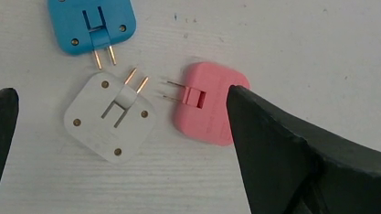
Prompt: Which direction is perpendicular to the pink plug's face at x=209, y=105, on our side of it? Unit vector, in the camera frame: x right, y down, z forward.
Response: [0.36, 0.11, -0.93]

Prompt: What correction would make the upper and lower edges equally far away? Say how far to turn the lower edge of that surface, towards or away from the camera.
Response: Turn it 6 degrees towards the camera.

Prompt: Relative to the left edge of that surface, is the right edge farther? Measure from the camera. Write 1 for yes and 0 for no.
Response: 1

